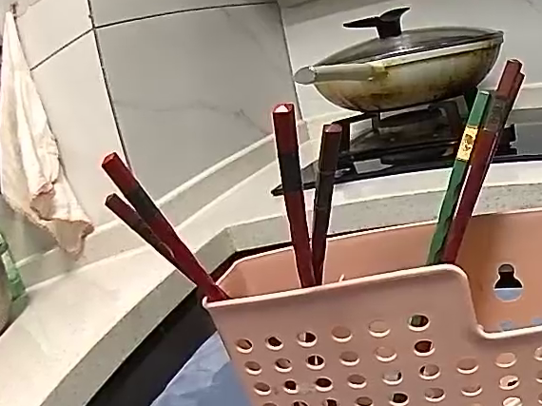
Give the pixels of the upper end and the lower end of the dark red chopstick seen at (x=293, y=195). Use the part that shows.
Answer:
(x=282, y=103) and (x=308, y=287)
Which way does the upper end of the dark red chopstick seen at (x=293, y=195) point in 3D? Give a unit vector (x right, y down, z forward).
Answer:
[-0.17, -0.77, -0.61]
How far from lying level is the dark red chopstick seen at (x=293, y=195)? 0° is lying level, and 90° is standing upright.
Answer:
65 deg
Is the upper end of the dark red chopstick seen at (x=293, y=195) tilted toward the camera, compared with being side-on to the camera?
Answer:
yep
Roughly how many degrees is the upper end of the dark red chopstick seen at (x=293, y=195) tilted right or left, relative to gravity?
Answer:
right by 6 deg
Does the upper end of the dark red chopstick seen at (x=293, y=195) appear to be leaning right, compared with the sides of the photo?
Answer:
nope
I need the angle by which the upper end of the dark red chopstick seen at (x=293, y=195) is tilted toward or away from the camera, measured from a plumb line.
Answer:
toward the camera by 25 deg
